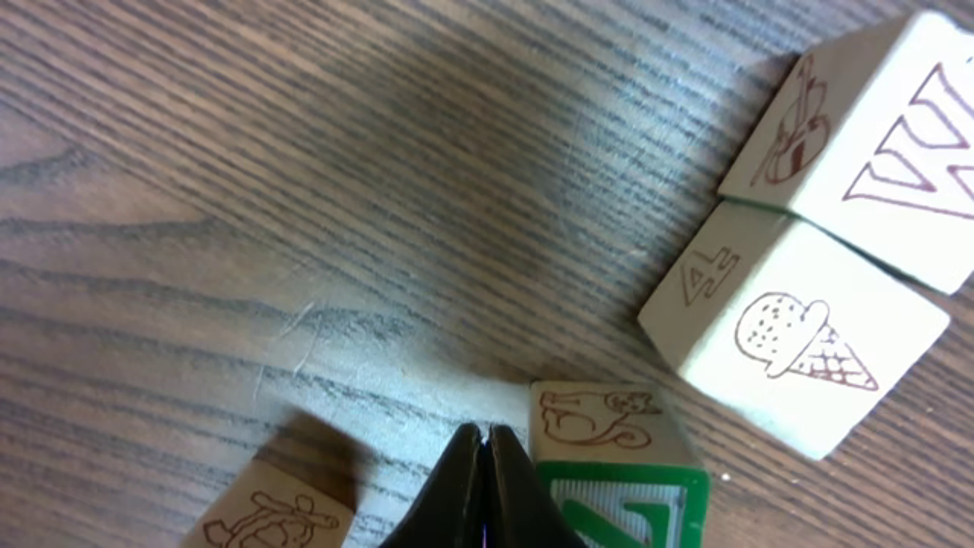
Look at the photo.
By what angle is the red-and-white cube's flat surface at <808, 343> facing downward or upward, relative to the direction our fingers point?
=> 11 degrees upward
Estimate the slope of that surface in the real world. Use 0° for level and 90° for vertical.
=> 0 degrees
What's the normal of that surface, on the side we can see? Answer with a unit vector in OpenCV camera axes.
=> (-0.07, 0.24, -0.97)
